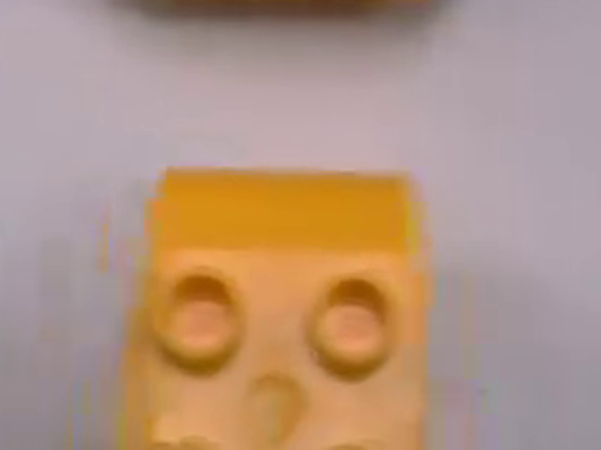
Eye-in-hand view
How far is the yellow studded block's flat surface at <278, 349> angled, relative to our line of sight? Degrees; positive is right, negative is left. 0
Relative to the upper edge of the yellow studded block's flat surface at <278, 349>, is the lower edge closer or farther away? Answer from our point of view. closer
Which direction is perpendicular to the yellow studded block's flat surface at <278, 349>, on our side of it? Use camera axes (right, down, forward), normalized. x=0.02, y=-0.30, z=-0.95
